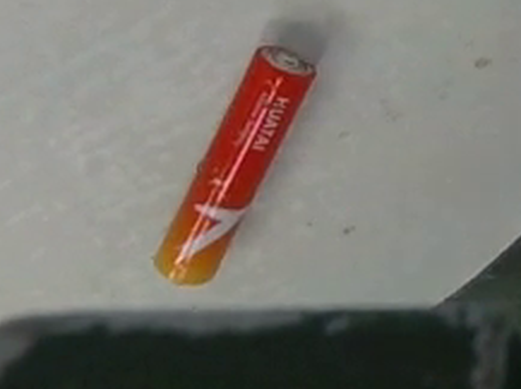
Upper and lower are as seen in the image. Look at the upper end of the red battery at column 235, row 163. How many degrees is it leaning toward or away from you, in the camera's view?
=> 27° toward.
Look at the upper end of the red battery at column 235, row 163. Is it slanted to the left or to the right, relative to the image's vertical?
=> Right.
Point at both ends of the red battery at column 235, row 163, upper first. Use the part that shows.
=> column 290, row 51 and column 176, row 283
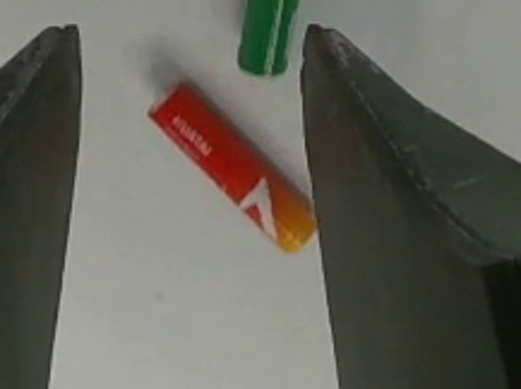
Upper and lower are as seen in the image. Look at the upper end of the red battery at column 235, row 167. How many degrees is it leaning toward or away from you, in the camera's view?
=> 14° toward.
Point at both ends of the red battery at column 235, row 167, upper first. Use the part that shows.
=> column 166, row 95 and column 306, row 240
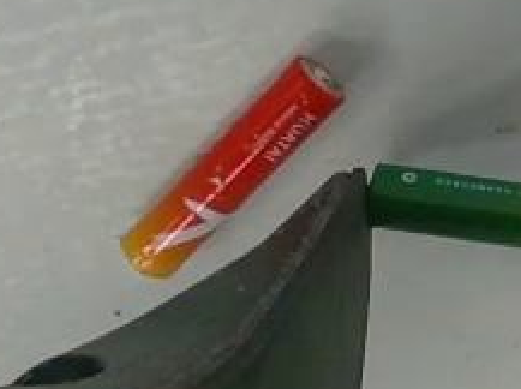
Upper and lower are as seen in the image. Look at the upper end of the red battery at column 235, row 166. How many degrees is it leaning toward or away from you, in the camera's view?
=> 23° toward.
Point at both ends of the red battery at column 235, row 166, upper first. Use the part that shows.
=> column 326, row 71 and column 137, row 267
